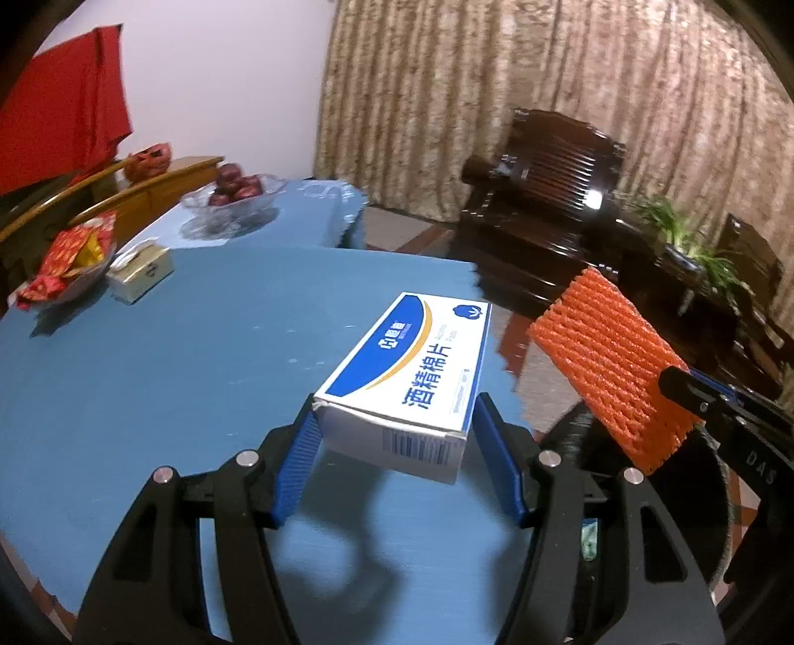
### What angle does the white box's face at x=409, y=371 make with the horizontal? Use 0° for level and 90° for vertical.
10°

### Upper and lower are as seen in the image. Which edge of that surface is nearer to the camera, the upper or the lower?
Lower

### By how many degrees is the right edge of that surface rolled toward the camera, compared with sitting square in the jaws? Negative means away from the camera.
1

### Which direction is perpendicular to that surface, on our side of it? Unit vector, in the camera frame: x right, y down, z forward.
x=-0.01, y=-0.85, z=-0.53

